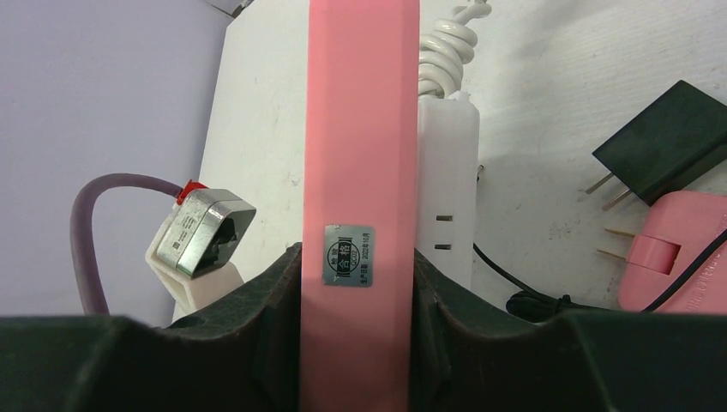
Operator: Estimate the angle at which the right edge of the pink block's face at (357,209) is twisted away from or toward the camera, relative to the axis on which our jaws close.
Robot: Toward by 2 degrees
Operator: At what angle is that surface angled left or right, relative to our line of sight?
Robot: Left by 2 degrees
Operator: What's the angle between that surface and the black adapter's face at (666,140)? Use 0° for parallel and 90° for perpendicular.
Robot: 50 degrees
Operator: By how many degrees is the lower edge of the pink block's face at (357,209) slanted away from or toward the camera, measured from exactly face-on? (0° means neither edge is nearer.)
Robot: Away by 3 degrees
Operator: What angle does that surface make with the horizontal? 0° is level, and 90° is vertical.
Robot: 49 degrees
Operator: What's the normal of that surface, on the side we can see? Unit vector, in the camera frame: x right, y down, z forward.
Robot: x=-0.02, y=0.04, z=-1.00
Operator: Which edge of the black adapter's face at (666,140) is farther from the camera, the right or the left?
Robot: Left
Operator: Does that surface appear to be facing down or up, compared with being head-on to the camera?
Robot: Up
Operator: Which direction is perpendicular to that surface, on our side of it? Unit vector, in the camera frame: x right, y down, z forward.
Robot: x=-0.73, y=-0.21, z=-0.65
